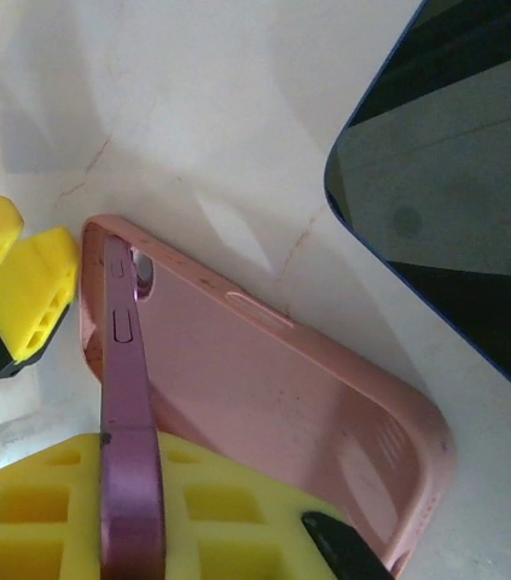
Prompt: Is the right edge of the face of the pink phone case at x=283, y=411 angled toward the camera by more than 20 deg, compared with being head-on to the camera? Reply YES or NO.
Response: YES

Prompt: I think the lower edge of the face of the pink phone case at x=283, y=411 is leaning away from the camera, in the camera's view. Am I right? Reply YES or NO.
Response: YES

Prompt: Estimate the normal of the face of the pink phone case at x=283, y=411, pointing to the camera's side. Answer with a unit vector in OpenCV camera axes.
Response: [-0.69, 0.17, -0.71]

